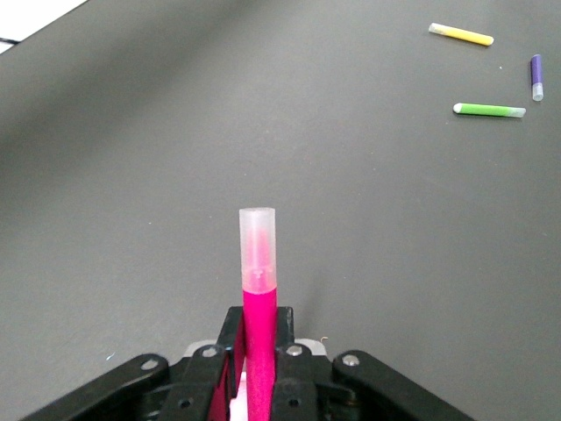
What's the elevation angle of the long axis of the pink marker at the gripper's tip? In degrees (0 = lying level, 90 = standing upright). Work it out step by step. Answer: Ends: lower (262, 420); upper (256, 208)
Axis, upper to lower (right, down, forward): [0.03, 0.99, -0.13]
Up: [0.16, -0.49, -0.86]
Result: 21 degrees.
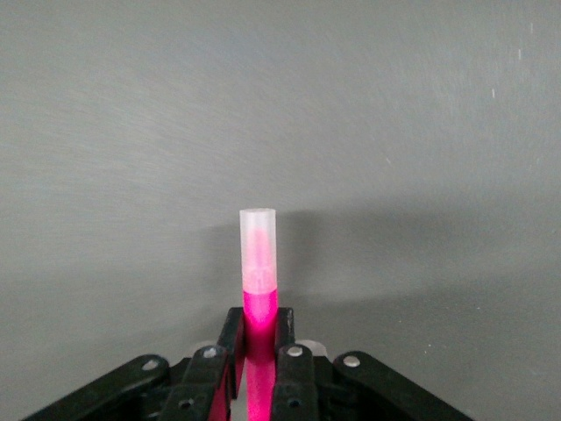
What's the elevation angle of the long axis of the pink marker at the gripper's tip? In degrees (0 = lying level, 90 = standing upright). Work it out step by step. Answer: Ends: lower (261, 420); upper (258, 209)
Axis, upper to lower (right, down, forward): [0.01, 1.00, 0.08]
Up: [0.01, 0.09, -1.00]
Result: 1 degree.
